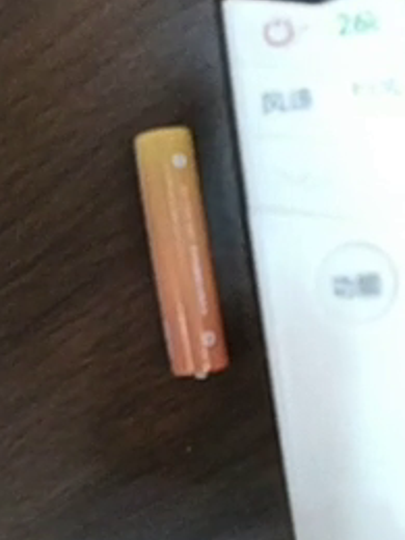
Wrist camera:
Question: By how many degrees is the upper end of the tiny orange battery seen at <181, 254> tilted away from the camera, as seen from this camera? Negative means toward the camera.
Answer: 2

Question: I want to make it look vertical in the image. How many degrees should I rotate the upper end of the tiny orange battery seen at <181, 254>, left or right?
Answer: Turn it right by 10 degrees.

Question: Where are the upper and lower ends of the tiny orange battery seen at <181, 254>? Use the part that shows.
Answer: <161, 129> and <203, 378>

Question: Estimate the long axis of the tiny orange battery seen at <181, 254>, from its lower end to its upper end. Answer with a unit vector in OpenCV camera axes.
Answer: [-0.17, -0.99, 0.00]

